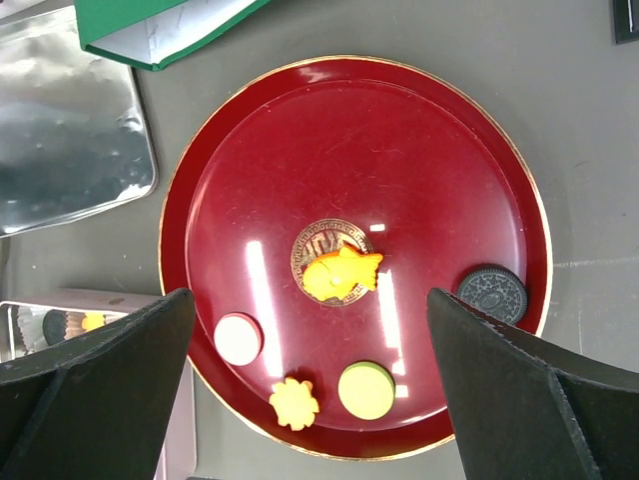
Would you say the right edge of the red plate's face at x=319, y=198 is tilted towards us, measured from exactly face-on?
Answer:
Yes
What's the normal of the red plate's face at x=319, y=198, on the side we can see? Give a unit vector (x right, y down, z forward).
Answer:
(-0.32, 0.07, -0.94)
